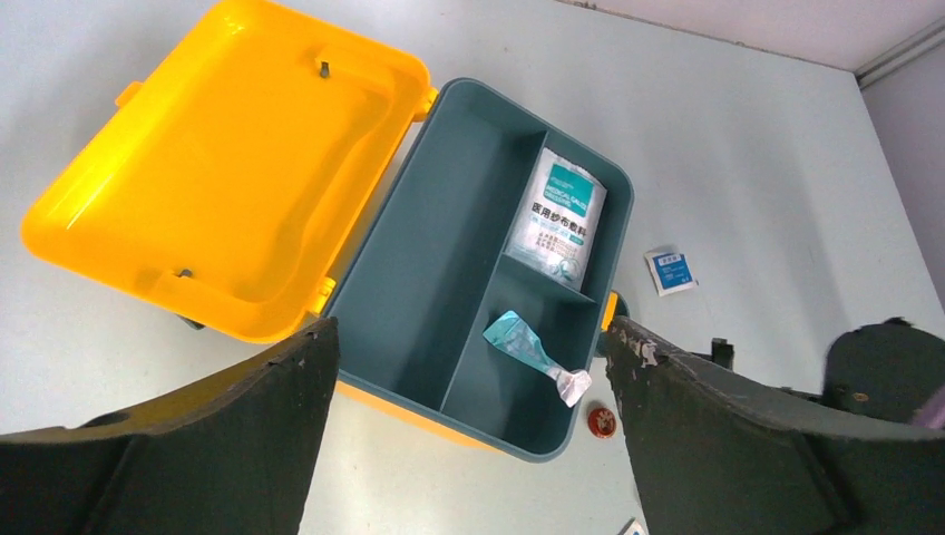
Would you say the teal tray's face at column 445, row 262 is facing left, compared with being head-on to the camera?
no
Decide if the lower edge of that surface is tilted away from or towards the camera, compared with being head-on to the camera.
towards the camera
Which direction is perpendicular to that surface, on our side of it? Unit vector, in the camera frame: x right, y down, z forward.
[0.30, -0.28, -0.91]
